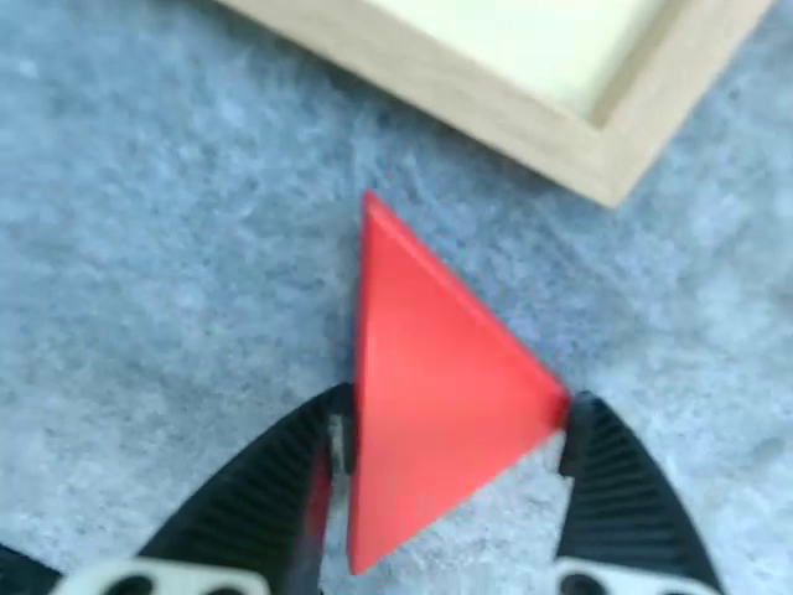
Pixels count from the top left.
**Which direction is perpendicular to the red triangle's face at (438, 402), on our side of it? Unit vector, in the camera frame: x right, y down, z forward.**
(0.04, 0.41, -0.91)

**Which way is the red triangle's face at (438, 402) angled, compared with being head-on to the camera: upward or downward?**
Downward

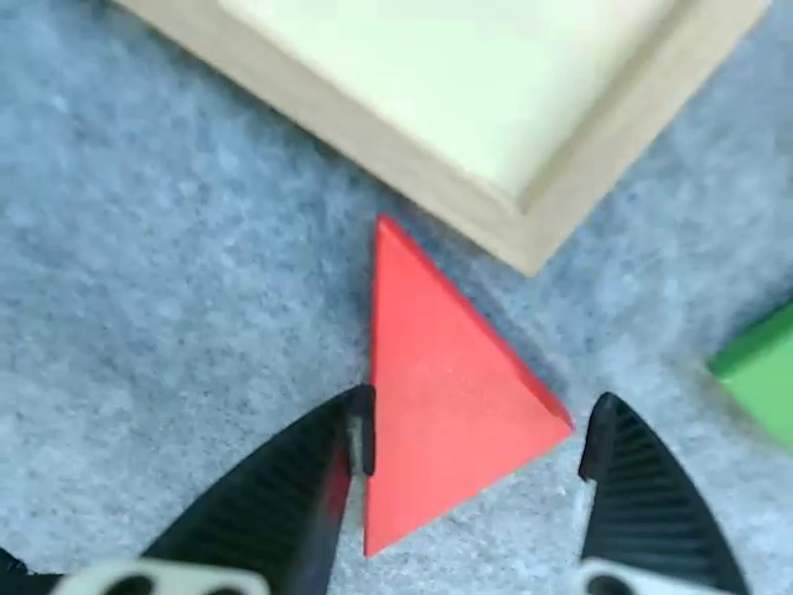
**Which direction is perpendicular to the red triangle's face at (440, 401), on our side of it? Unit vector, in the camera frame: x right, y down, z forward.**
(-0.08, 0.44, -0.90)

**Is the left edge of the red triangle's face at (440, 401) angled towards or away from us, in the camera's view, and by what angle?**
Away from us by 1 degree

